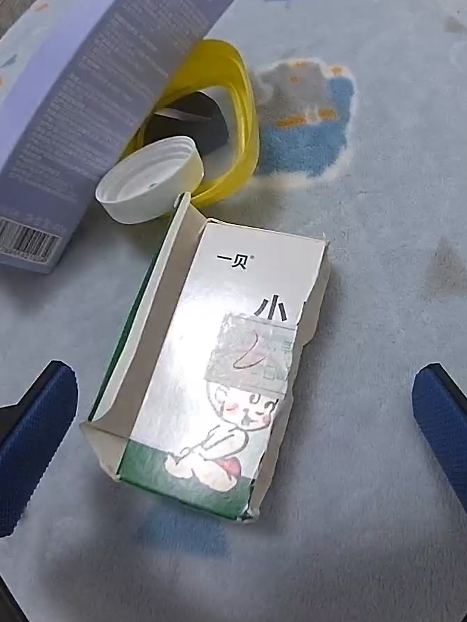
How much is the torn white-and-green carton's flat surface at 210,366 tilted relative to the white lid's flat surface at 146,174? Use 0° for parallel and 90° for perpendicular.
17°.
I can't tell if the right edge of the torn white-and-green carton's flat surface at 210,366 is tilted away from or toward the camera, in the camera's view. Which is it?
Toward the camera.
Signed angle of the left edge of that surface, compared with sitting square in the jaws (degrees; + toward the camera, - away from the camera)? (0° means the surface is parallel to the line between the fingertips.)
-8
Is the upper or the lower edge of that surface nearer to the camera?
The lower edge.
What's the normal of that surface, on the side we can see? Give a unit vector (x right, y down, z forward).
[-0.16, -0.37, -0.91]
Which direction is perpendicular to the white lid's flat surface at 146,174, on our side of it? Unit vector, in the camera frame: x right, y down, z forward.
[-0.35, -0.54, -0.77]
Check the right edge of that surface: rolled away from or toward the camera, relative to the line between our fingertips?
Toward the camera.
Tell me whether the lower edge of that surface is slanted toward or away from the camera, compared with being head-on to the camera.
Toward the camera.
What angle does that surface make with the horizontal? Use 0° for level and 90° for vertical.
15°.
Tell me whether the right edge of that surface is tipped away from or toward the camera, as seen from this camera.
Toward the camera.
